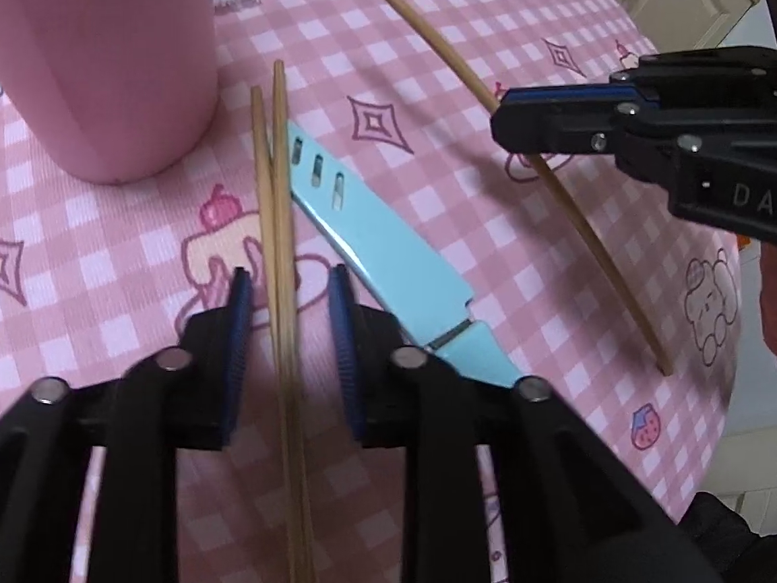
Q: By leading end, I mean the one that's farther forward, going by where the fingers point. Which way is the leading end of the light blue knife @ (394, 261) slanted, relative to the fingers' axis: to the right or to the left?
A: left
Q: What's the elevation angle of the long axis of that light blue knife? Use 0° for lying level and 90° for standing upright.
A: 2 degrees
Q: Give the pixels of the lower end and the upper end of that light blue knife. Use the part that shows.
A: (506, 391) and (278, 132)
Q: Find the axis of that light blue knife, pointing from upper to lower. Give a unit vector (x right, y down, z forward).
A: [0.66, 0.75, 0.03]
